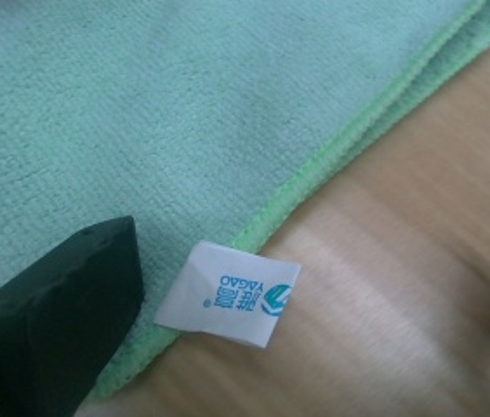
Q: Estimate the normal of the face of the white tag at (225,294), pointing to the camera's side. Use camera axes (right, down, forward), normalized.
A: [-0.06, -0.24, -0.97]
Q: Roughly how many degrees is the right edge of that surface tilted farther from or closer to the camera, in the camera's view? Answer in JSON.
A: {"direction": "closer", "degrees": 6}
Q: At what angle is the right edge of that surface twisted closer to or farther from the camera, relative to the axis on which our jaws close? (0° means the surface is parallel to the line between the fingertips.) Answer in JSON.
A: {"direction": "farther", "degrees": 3}
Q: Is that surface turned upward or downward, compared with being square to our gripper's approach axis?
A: up
